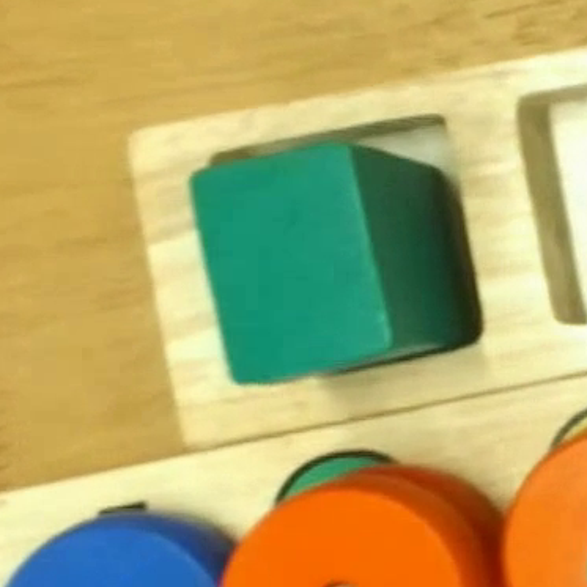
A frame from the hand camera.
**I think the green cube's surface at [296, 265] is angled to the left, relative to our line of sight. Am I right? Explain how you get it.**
Normal (right, down, forward): (-0.45, -0.01, -0.89)
Result: Yes

